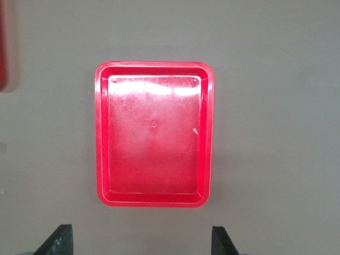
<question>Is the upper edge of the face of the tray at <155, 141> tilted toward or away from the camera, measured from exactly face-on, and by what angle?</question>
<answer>6° toward.</answer>
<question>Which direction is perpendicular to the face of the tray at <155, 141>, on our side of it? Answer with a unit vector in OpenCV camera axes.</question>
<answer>[0.02, 0.05, -1.00]</answer>
